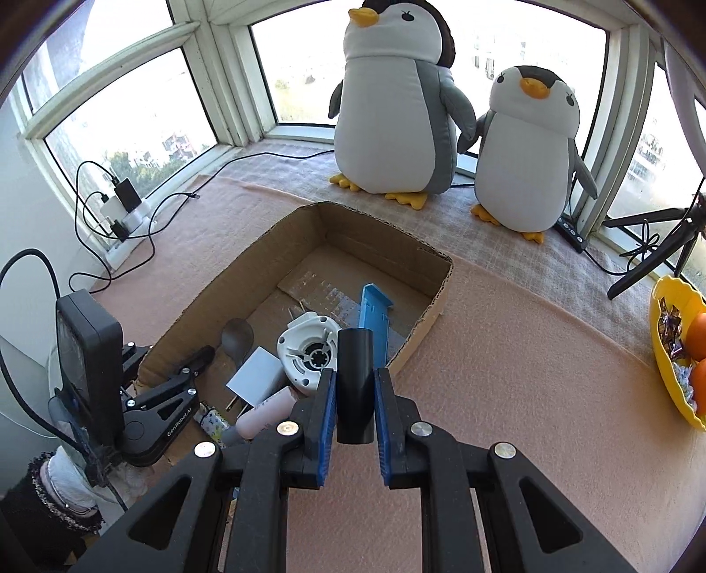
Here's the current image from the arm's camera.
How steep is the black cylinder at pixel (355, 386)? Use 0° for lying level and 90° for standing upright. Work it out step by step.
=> Ends: lower (354, 444); upper (355, 328)
Axis, upper to lower (right, down, forward): [-0.01, 0.94, -0.35]
Up: [-0.12, -0.58, -0.80]
Result: 15 degrees.
